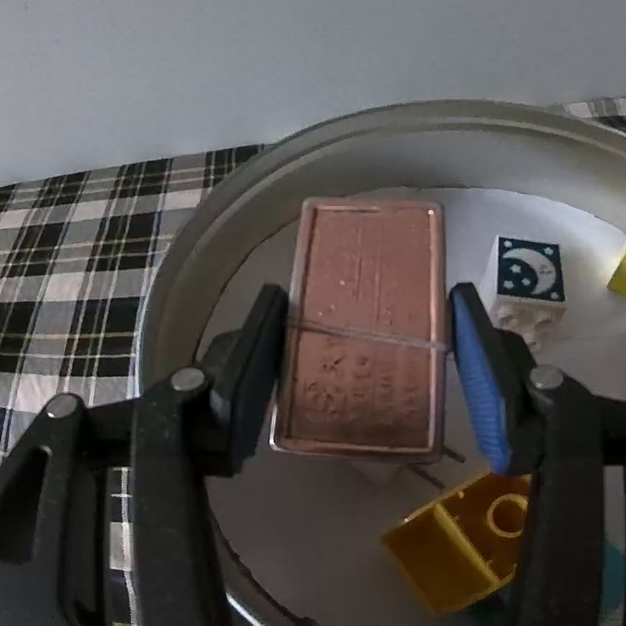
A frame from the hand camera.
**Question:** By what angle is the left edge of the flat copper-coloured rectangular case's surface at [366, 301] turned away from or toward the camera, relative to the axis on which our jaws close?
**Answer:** away from the camera by 3 degrees

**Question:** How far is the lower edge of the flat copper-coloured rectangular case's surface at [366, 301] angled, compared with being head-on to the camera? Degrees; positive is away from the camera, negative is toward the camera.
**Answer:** -21

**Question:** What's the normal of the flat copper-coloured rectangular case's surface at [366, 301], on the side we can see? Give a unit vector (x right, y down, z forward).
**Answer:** (-0.15, -0.34, -0.93)

